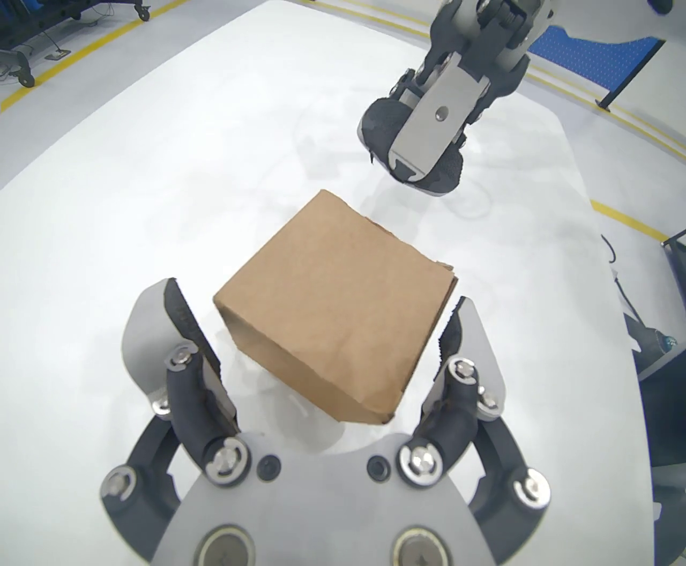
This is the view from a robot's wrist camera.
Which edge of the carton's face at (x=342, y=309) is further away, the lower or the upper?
Upper.
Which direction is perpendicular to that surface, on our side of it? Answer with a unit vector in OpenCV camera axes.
x=0.22, y=-0.45, z=-0.87
